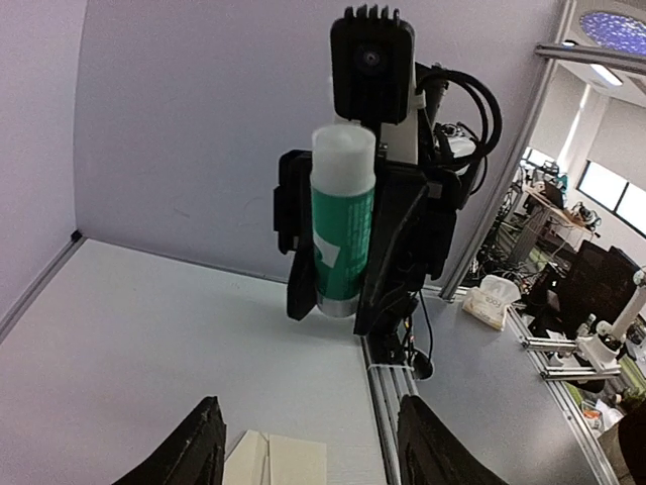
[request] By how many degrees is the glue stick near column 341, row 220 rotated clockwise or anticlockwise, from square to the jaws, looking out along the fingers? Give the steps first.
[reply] Ends: lower column 334, row 316; upper column 347, row 125
Axis, upper to lower (right, down, forward): x=-0.03, y=0.78, z=0.62
Fingers: x=-0.02, y=-0.44, z=0.90
Result: Clockwise by 1 degree
